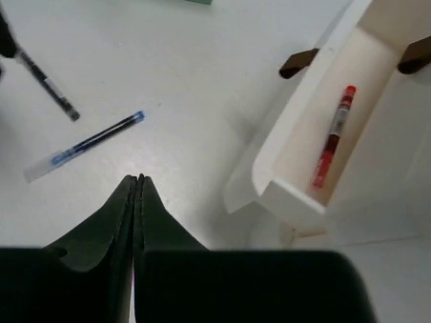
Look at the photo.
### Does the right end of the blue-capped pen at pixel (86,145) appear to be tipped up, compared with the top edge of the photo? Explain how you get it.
Ends: right (144,114); left (24,177)
Result: yes

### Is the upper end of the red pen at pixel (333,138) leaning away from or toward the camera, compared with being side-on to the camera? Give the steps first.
Ends: upper (351,85); lower (315,189)
Axis, lower to upper (right, down, forward): [0.39, -0.85, 0.34]
Result: away from the camera

